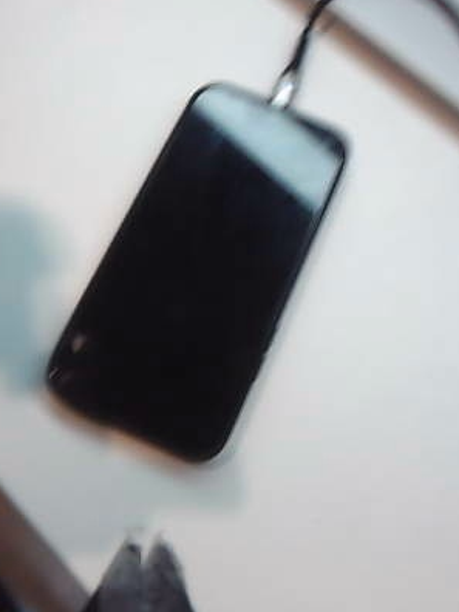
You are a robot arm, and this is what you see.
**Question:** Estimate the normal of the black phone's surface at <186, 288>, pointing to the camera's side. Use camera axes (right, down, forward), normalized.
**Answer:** x=0.04, y=-0.29, z=-0.96

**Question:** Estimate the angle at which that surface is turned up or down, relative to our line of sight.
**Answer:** 18 degrees up

